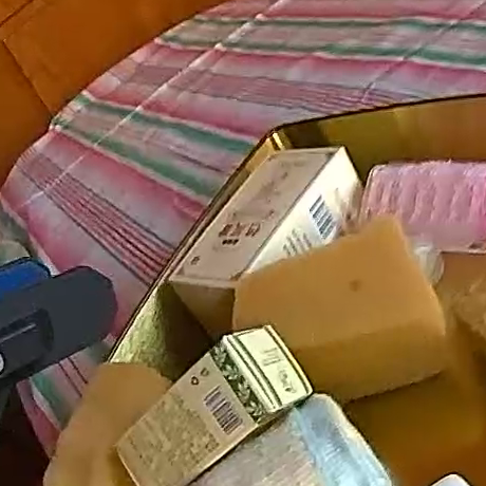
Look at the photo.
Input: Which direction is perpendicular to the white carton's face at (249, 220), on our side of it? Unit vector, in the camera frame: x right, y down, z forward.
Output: (-0.50, -0.70, -0.50)
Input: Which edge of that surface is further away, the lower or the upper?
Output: upper
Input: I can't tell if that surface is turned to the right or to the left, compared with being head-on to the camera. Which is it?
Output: left
